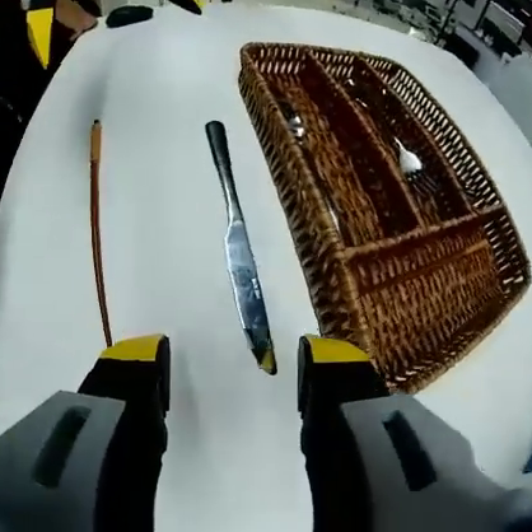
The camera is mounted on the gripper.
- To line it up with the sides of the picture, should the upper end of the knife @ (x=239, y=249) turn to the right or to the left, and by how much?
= turn it 11 deg right
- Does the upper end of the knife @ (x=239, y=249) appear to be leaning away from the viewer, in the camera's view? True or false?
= true
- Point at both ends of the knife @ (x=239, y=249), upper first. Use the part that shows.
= (x=214, y=120) and (x=264, y=376)
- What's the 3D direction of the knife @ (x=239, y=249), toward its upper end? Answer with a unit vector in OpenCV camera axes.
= x=-0.21, y=-0.94, z=0.27
